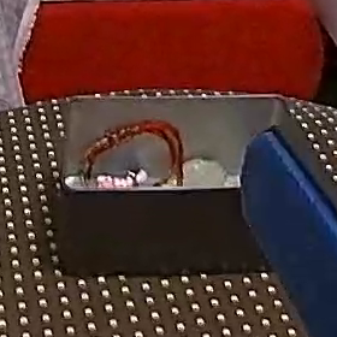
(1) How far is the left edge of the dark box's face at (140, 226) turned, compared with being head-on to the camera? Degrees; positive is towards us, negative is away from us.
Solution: 2
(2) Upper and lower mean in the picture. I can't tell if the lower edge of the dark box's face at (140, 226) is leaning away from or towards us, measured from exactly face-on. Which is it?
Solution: Away from us.
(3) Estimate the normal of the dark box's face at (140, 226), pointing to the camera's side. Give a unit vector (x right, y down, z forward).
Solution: x=0.07, y=0.60, z=-0.80
